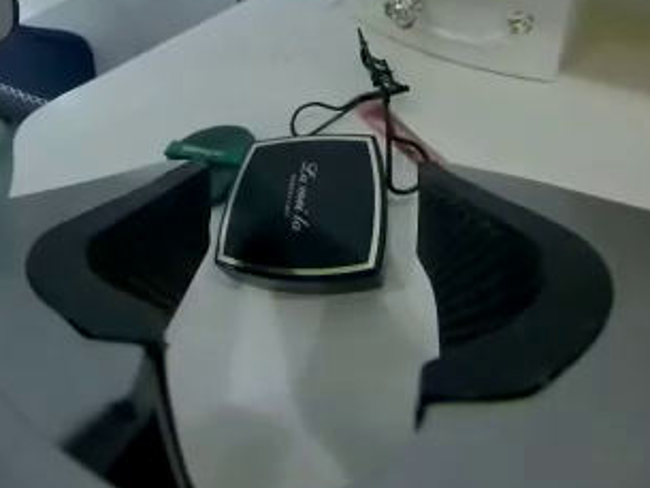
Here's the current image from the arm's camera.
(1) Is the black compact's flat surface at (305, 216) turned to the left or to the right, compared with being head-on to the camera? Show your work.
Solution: Normal (right, down, forward): [-0.18, -0.36, -0.91]
Result: left
